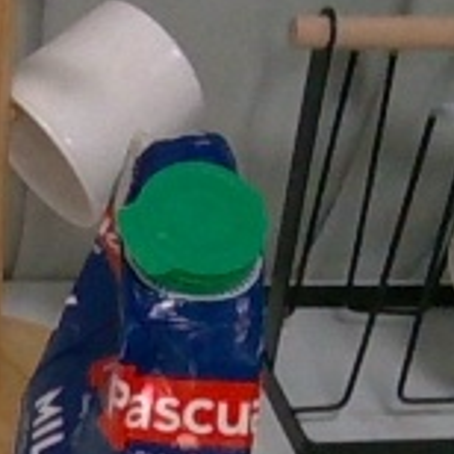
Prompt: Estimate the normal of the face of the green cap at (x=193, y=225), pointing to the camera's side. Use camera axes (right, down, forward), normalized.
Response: [0.19, -0.52, -0.83]

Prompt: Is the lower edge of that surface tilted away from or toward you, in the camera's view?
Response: Toward

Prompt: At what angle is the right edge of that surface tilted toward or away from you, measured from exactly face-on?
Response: 11 degrees away

